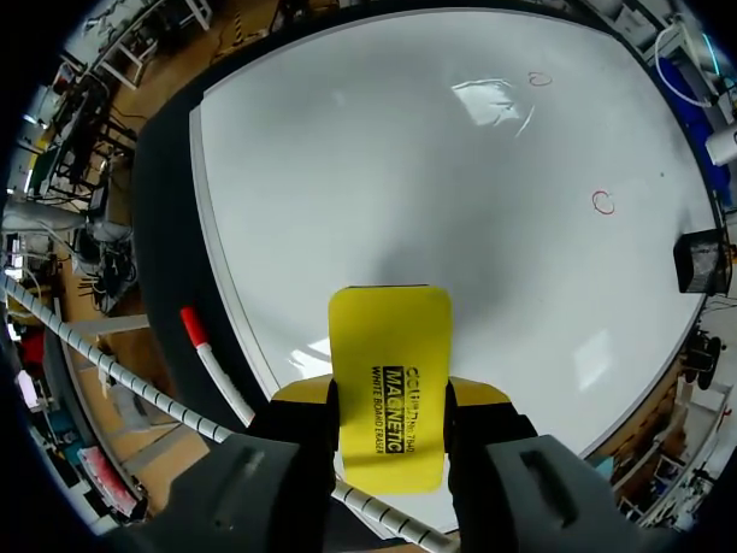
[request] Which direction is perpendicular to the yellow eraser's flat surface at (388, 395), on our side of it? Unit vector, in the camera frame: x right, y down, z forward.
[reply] x=-0.09, y=-0.04, z=-0.99
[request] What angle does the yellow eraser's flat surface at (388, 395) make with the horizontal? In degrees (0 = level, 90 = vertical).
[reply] 1 degree
